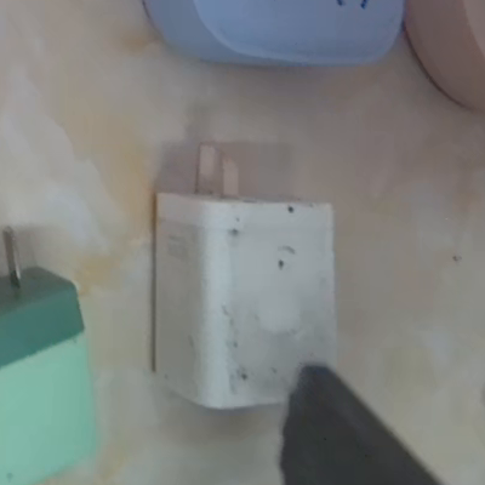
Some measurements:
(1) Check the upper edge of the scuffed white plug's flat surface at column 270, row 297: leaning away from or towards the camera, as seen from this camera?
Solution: Towards.
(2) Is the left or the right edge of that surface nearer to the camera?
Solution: Left.
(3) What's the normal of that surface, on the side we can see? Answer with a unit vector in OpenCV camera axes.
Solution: [0.64, 0.12, -0.76]
